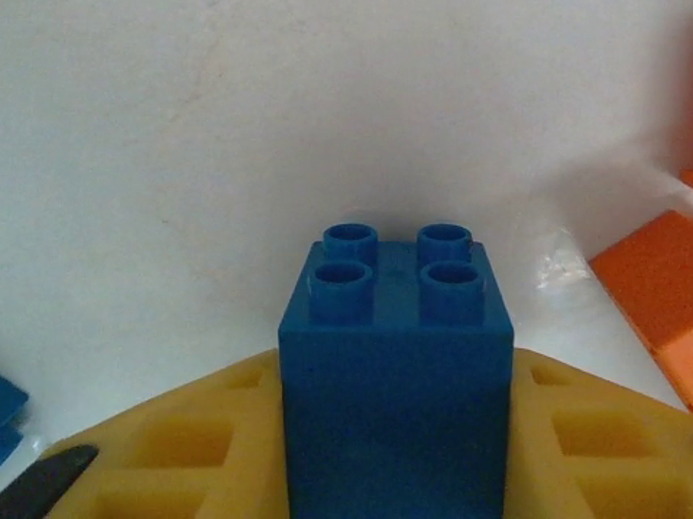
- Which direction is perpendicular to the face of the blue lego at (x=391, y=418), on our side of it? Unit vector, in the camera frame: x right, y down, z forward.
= (-0.09, 0.31, -0.95)
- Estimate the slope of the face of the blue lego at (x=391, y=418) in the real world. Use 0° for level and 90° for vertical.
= 5 deg
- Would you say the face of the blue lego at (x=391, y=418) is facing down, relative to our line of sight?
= yes
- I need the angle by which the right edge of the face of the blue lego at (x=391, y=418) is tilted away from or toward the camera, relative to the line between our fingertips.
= toward by 1 deg
